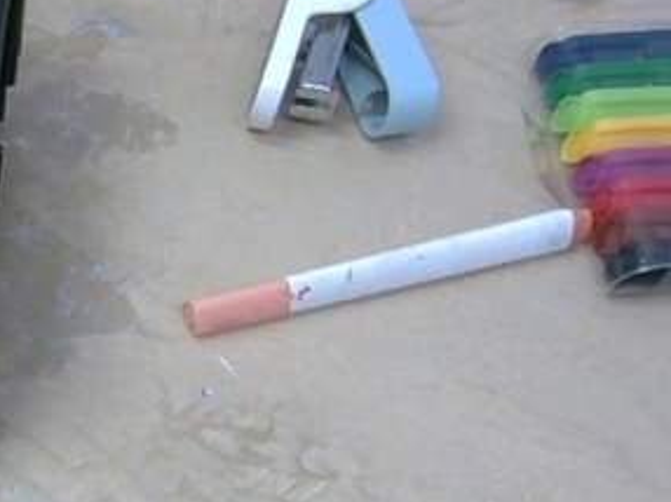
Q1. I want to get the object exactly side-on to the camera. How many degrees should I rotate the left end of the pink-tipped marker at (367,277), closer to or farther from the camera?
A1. Turn it farther from the camera by 29°.

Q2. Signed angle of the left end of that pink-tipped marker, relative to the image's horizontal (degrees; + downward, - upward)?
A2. 13

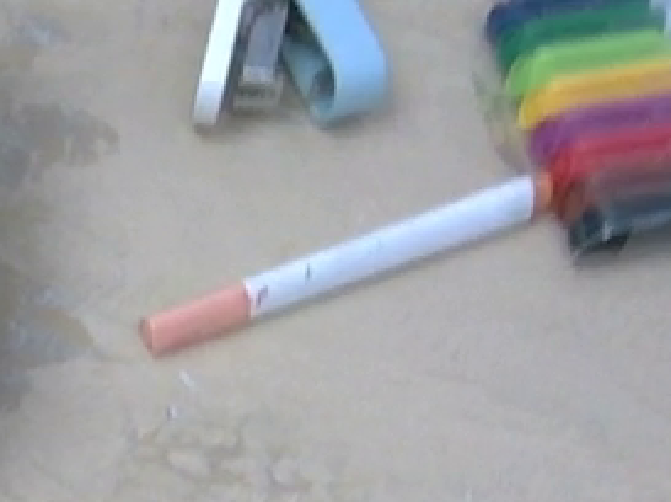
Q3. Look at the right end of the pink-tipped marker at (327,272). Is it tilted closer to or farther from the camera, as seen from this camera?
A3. Farther.

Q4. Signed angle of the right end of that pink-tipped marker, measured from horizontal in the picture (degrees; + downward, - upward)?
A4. -20

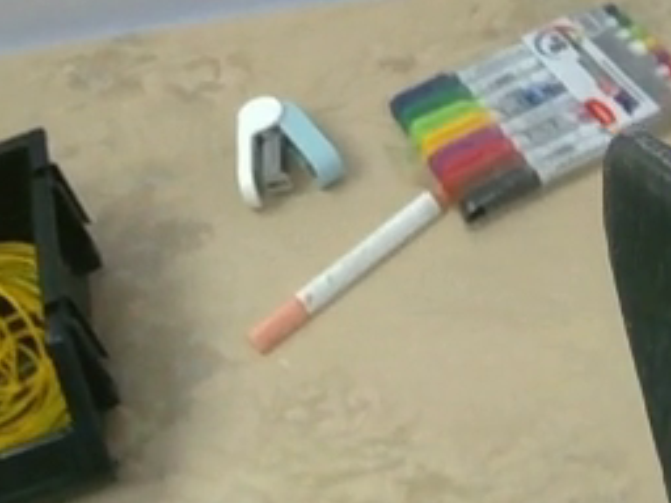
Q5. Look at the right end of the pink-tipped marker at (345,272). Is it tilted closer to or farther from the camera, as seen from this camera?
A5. Farther.

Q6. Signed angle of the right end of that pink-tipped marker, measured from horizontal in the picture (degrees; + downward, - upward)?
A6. -39

